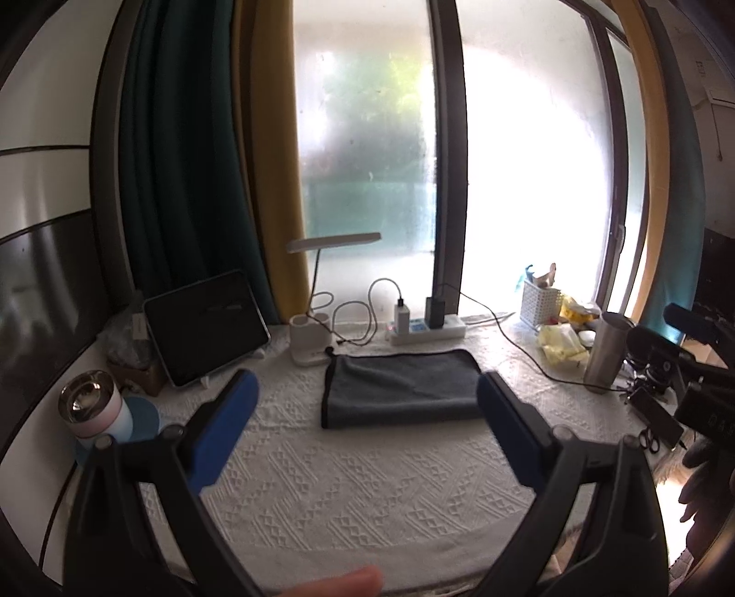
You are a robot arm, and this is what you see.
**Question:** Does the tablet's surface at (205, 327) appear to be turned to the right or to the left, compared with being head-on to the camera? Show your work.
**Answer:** Normal (right, down, forward): x=0.74, y=-0.20, z=-0.64
Result: Right.

